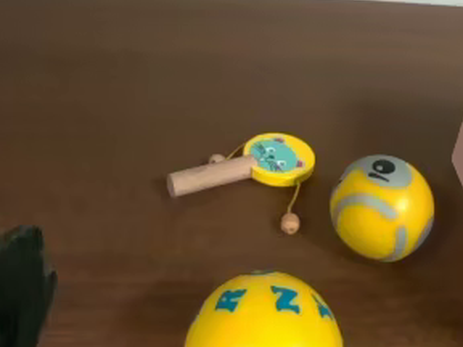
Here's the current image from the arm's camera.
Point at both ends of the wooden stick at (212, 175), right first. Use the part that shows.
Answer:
(256, 164) and (167, 186)
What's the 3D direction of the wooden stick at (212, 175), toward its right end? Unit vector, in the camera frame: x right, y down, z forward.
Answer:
x=0.90, y=-0.21, z=0.37
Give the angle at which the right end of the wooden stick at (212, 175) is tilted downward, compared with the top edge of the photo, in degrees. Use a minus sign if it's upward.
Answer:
-14
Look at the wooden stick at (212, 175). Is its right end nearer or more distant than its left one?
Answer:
more distant
